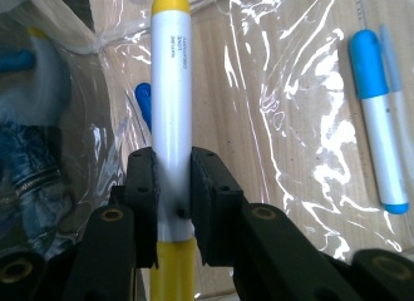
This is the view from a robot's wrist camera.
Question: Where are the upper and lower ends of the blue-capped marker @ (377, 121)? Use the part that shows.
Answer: (359, 31) and (396, 213)

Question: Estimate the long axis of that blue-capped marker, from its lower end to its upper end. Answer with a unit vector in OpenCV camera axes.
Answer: x=-0.25, y=-0.95, z=-0.16

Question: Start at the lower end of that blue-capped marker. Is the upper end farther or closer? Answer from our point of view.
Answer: Closer.

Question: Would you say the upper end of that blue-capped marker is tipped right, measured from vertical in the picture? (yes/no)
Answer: No.

